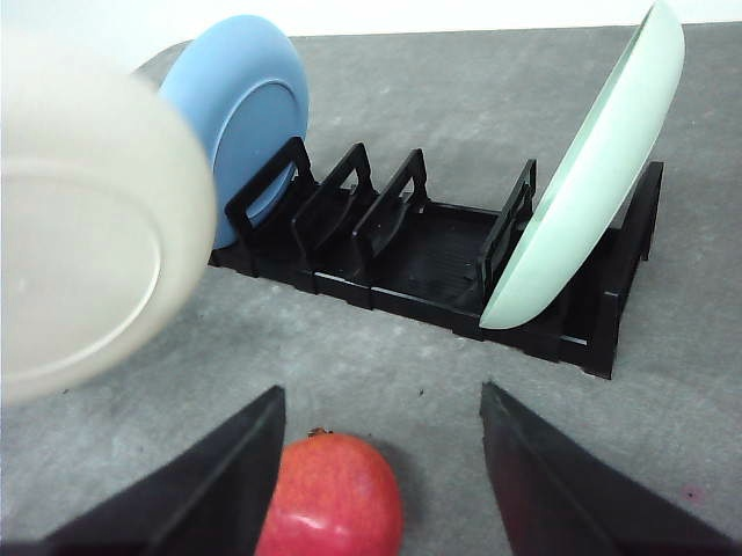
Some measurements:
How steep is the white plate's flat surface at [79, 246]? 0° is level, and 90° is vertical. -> 85 degrees
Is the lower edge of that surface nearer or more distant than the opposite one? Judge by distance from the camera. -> more distant
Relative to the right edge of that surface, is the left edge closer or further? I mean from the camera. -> closer
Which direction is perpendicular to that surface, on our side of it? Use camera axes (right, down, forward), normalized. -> x=0.61, y=0.37, z=-0.71
